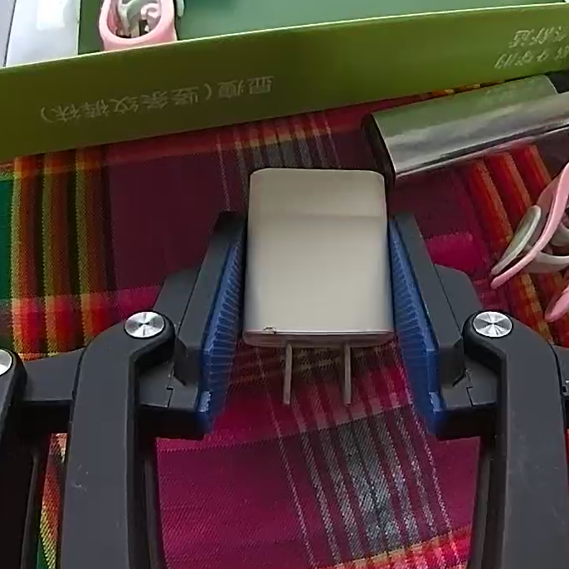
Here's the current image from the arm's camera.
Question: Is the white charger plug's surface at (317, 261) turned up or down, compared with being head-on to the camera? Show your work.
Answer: Normal (right, down, forward): x=0.02, y=-0.18, z=-0.98
Result: Up.

